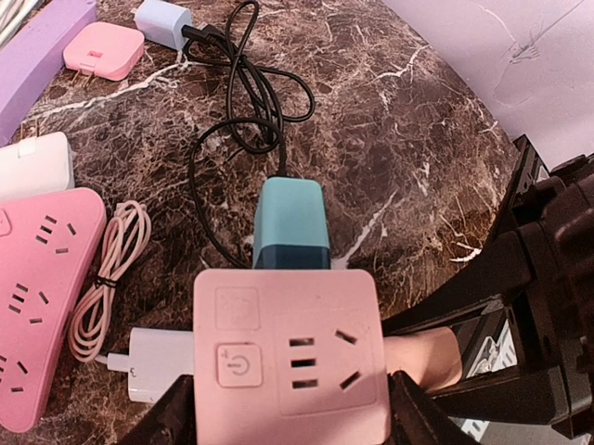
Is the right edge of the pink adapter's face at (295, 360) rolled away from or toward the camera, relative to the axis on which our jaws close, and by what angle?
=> 15° away
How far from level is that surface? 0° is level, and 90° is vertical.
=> 9°
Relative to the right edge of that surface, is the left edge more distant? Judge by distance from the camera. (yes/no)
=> No
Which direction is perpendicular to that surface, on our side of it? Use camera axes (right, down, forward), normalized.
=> x=0.26, y=-0.45, z=-0.85
